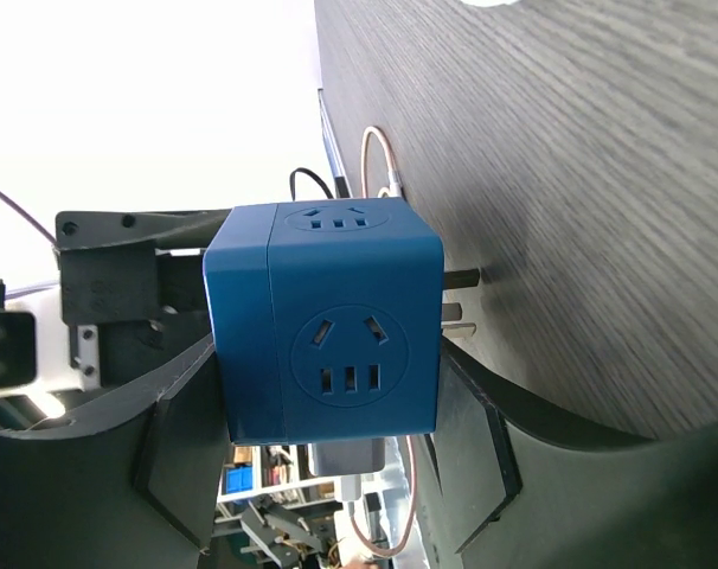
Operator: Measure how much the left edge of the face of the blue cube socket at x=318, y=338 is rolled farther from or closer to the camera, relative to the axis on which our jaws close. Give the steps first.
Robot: Normal (right, down, forward): x=0.10, y=0.33, z=-0.94
Line between the fingertips: x=1.00, y=0.01, z=0.04
Result: Closer by 4 degrees.
